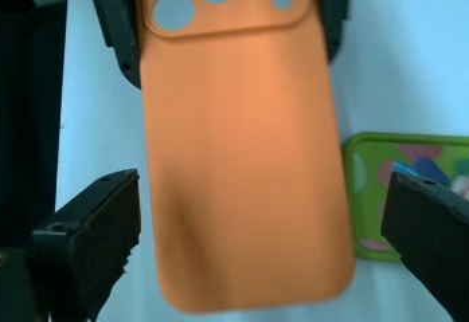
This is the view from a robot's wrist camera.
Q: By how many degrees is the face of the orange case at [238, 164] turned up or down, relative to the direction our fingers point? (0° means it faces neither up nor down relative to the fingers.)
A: up by 25°
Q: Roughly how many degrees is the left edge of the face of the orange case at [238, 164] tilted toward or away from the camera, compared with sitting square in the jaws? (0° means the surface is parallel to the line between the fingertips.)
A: away by 2°
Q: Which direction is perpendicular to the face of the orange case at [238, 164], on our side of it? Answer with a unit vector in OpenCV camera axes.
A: x=-0.01, y=-0.13, z=-0.99
